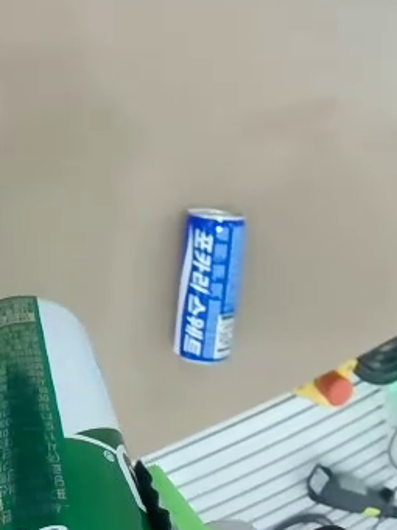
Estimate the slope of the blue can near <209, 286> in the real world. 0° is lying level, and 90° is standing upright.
0°
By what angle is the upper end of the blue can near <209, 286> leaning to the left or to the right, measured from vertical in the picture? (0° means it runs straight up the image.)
6° to the right
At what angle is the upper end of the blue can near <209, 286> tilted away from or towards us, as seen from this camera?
14° towards us
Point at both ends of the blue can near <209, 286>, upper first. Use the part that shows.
<216, 210> and <199, 363>
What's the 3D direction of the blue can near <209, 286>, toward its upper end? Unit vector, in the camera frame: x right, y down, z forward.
x=0.10, y=-0.97, z=-0.20
